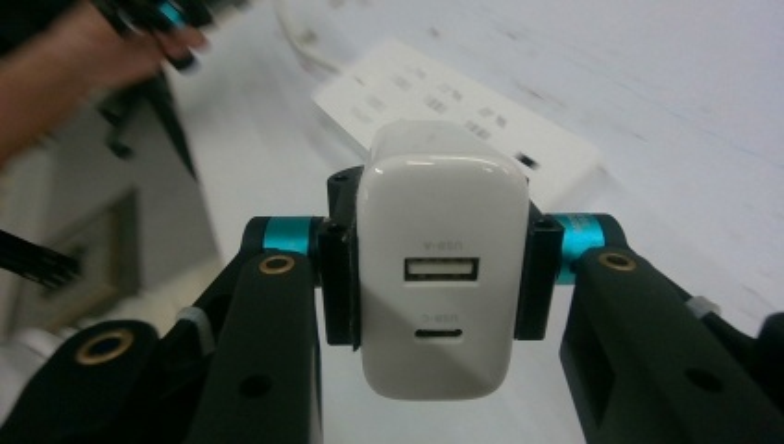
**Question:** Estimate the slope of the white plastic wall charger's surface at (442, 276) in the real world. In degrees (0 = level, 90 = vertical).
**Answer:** 55°

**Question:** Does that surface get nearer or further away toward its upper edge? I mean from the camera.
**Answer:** nearer

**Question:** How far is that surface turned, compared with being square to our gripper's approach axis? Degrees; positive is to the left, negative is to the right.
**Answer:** 1

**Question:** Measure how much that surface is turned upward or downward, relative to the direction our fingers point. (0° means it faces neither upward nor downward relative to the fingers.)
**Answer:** down by 1°

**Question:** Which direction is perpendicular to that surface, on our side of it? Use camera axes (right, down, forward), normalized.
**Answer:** (-0.02, 0.33, -0.94)

